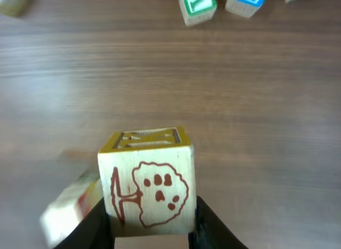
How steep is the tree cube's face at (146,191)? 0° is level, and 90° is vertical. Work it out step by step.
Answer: Normal (right, down, forward): [0.06, 0.12, -0.99]
Up: [-0.01, 0.13, -0.99]
Result: 4°
